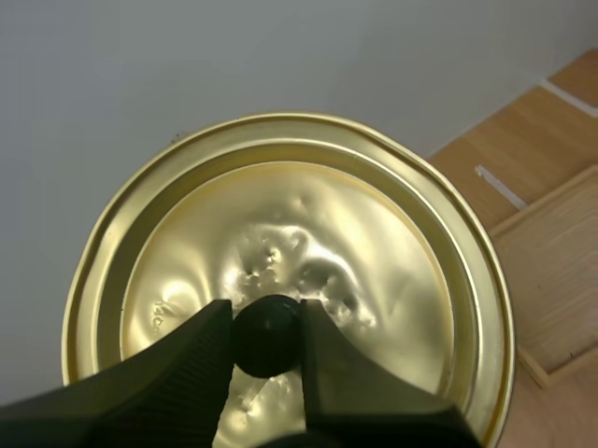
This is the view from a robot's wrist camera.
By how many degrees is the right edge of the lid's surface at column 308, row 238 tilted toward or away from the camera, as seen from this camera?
6 degrees toward
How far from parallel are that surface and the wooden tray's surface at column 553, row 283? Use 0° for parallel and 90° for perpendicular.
24 degrees
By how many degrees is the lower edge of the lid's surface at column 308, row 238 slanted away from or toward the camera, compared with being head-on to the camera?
5 degrees toward
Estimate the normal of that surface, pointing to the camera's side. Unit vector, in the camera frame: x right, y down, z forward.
x=-0.12, y=-0.12, z=-0.99
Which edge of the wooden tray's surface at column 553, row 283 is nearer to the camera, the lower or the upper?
lower
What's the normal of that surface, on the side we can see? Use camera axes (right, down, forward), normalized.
x=-0.33, y=-0.45, z=-0.83
